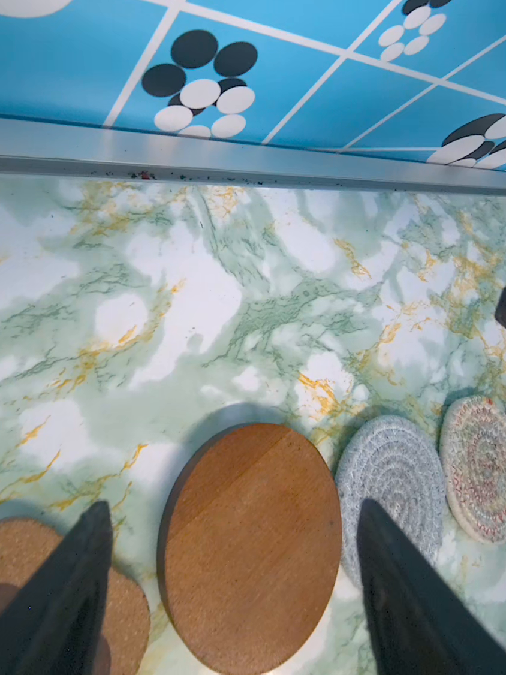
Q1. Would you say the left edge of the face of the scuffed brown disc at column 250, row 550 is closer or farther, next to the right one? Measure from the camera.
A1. closer

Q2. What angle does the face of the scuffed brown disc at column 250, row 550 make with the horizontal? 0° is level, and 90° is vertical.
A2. 1°

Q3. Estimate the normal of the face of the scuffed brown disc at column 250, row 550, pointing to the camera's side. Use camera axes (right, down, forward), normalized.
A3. (0.53, -0.14, -0.83)

